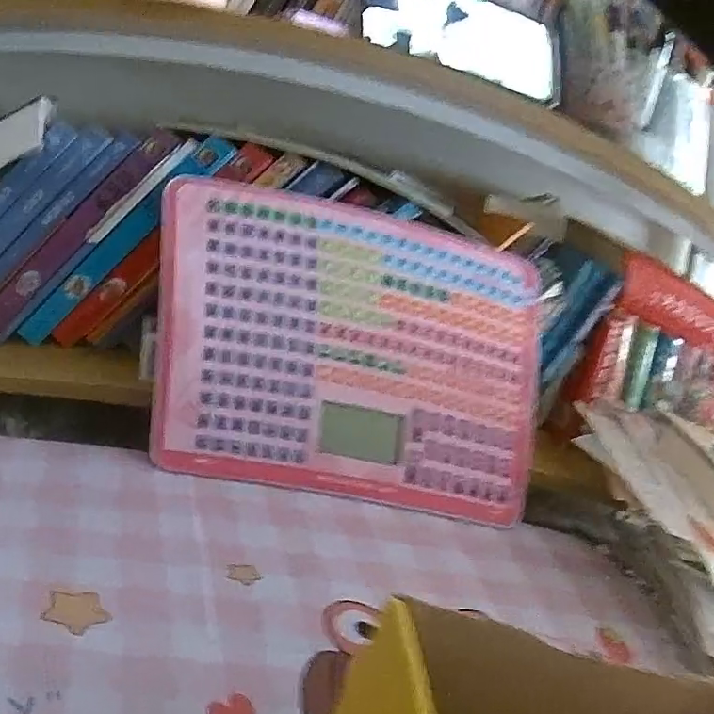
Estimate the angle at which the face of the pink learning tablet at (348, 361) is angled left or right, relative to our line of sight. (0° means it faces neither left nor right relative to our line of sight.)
Right by 20 degrees.
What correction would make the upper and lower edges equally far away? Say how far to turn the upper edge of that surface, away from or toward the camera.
Turn it toward the camera by 4 degrees.
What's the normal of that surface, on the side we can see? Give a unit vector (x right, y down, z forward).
x=0.36, y=-0.06, z=-0.93
